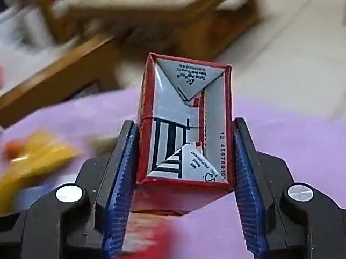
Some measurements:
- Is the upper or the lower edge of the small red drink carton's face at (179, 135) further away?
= upper
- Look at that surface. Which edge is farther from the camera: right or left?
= right
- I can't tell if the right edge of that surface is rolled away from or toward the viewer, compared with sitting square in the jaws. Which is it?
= away
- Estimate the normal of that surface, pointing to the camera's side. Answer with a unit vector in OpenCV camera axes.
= x=0.18, y=-0.44, z=-0.88
